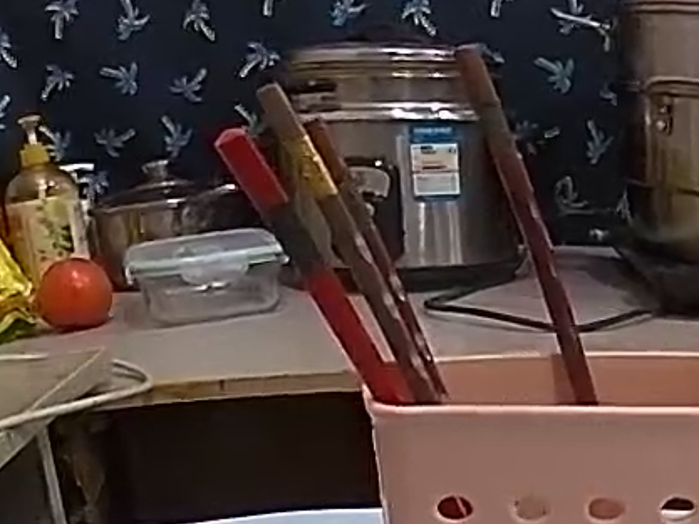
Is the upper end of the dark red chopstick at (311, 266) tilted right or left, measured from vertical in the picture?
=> Left.
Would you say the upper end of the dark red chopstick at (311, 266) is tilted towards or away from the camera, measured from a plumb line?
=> Towards.
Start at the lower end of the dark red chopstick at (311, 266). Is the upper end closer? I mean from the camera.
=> Yes.
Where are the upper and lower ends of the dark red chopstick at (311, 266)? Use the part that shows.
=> (225, 130) and (393, 407)
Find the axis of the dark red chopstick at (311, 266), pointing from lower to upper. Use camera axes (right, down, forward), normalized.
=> x=-0.44, y=-0.82, z=-0.36
